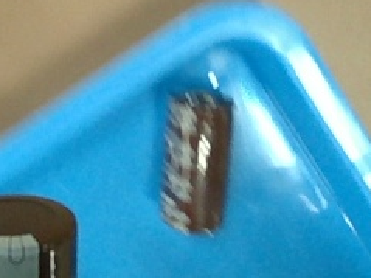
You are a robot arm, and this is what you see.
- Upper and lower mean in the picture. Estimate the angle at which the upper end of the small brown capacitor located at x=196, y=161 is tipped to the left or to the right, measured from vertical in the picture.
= Right by 4°.
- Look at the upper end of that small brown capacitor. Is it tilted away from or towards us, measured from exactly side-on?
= Towards.
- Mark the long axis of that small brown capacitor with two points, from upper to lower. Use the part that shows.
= x=201, y=91 and x=190, y=232
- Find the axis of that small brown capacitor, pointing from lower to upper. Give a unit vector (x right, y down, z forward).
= x=0.07, y=-0.95, z=-0.31
